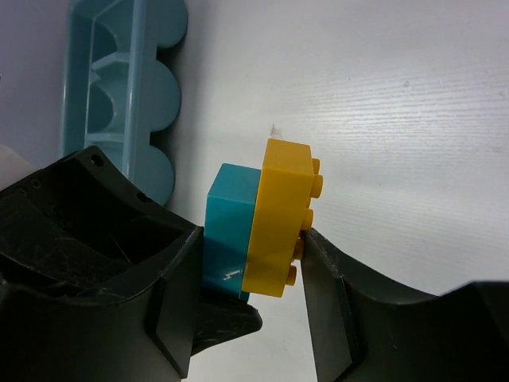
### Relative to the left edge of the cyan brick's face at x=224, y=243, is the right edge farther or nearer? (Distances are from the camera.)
nearer

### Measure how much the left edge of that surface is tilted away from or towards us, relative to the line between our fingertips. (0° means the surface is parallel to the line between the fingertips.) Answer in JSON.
{"direction": "away", "degrees": 5}

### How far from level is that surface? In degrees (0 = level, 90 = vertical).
44 deg

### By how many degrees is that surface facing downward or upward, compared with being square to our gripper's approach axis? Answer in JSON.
{"direction": "up", "degrees": 26}

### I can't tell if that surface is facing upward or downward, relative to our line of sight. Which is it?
down

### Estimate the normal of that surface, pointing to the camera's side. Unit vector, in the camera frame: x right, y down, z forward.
[-0.09, 0.39, -0.91]

